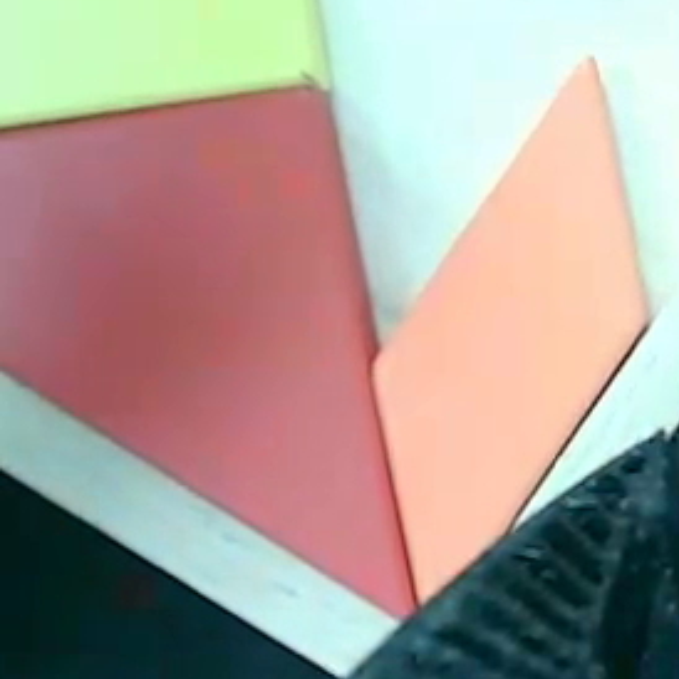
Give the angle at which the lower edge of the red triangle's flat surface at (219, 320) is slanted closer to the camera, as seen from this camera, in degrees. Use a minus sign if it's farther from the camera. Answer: 0
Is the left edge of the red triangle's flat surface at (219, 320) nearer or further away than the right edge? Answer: further away
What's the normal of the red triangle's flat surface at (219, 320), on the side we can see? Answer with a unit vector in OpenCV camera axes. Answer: (-0.20, 0.02, -0.98)
